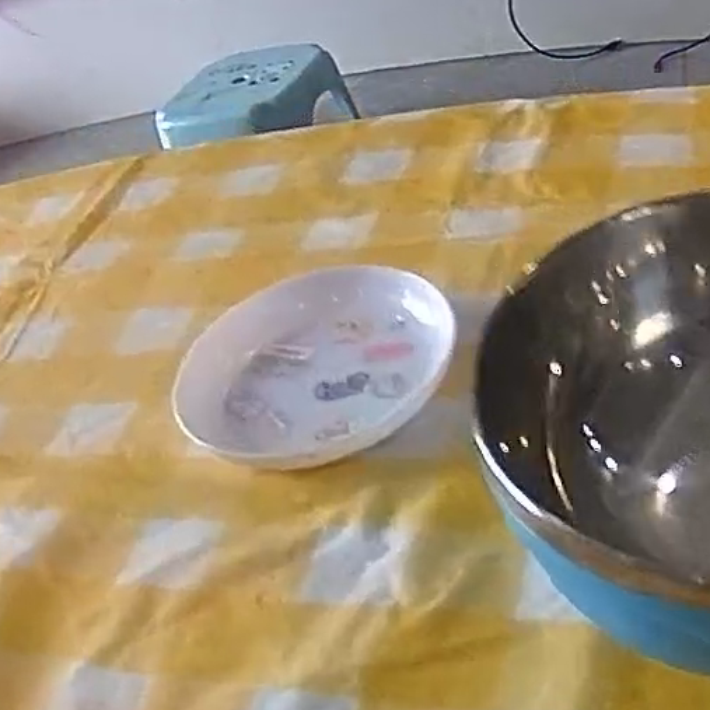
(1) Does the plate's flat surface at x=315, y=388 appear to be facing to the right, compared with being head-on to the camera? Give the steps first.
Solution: Normal (right, down, forward): (-0.28, -0.75, -0.59)
Result: no
